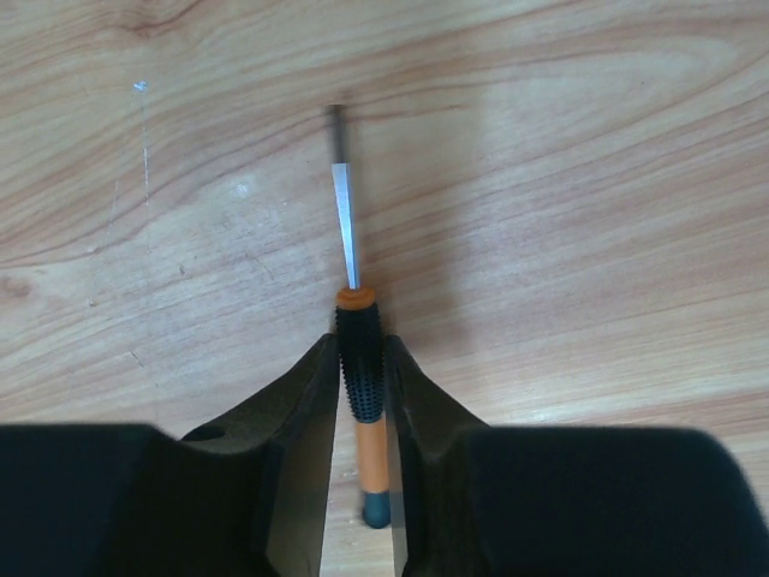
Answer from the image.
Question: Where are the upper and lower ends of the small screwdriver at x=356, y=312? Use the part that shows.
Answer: x=333, y=105 and x=380, y=527

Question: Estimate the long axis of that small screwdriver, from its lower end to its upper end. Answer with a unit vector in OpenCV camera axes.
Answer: (-0.08, -0.94, -0.34)

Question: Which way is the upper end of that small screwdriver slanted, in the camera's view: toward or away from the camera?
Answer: Toward.

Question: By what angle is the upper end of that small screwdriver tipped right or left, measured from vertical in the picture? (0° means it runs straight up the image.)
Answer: 6° left.

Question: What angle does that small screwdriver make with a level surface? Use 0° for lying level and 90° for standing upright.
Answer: 8°.

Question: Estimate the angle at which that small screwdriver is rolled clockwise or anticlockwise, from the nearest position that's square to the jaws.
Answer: 6° anticlockwise.

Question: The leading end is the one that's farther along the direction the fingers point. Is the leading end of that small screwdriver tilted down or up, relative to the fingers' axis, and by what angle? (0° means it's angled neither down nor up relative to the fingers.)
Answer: 60° up.

